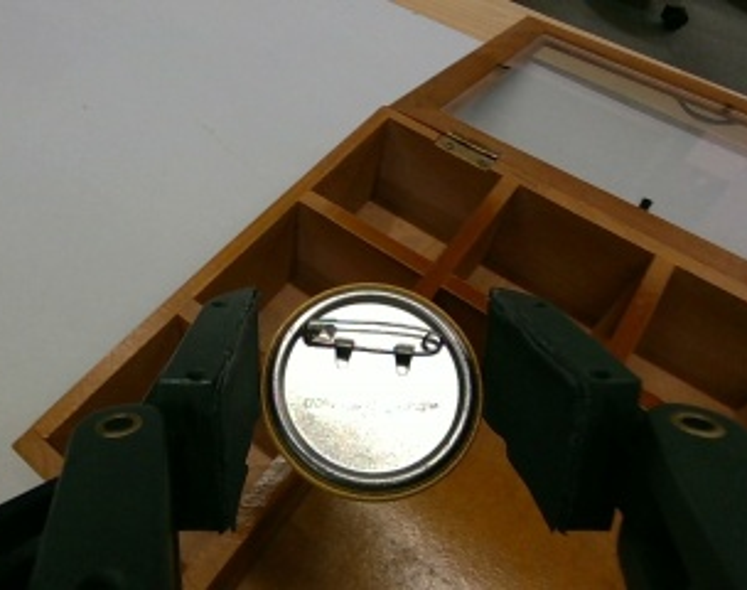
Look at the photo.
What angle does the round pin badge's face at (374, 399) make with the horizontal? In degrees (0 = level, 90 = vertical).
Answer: 8 degrees
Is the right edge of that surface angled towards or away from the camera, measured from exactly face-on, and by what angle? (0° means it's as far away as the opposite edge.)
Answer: away from the camera by 4 degrees
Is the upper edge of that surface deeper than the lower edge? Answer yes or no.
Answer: yes
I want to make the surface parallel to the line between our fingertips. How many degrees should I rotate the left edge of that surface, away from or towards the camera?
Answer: turn it towards the camera by 1 degree
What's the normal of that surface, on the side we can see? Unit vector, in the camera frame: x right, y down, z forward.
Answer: (0.07, -0.42, -0.91)
